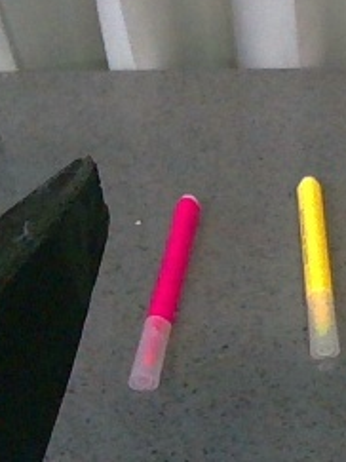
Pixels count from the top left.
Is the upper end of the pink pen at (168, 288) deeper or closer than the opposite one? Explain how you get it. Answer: Ends: upper (192, 195); lower (141, 390)
Axis, lower to upper (right, down, forward): x=0.19, y=-0.73, z=0.66
Result: Deeper.
